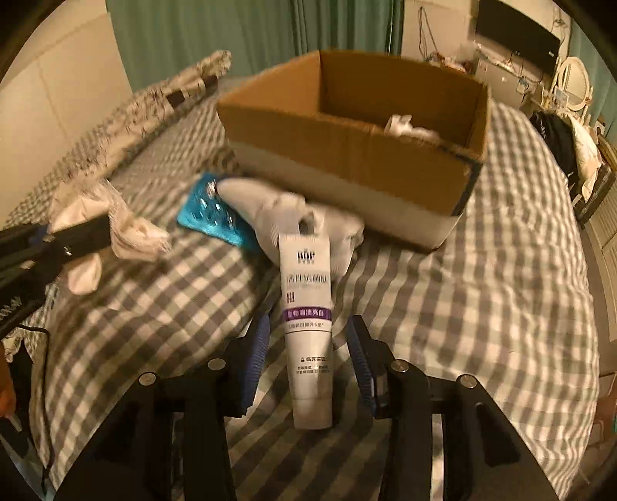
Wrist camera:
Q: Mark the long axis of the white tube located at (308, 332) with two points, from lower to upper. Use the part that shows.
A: (313, 429) and (303, 234)
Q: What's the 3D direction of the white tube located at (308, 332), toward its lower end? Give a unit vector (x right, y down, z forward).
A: x=0.05, y=0.89, z=-0.45
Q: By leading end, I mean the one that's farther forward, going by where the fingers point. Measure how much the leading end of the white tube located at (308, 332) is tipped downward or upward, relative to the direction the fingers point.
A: 50 degrees up.
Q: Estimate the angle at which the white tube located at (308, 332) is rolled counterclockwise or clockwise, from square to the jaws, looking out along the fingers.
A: 4 degrees CCW.
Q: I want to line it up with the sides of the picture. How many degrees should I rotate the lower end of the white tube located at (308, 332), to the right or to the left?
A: Turn it 3 degrees left.
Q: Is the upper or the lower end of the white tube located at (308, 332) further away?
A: Upper.
